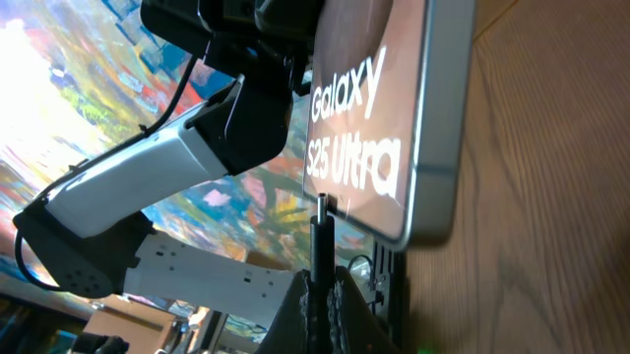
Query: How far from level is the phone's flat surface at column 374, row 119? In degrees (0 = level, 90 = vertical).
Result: 22 degrees.
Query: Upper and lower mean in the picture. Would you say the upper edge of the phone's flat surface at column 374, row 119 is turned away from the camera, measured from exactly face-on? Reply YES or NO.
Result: YES
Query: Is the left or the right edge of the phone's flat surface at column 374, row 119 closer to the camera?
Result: Right.
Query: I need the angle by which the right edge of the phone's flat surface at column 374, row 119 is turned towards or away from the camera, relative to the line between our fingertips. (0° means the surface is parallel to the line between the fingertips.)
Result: 75 degrees towards.
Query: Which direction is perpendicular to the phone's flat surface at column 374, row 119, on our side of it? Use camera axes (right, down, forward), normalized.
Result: (-0.97, -0.08, -0.24)
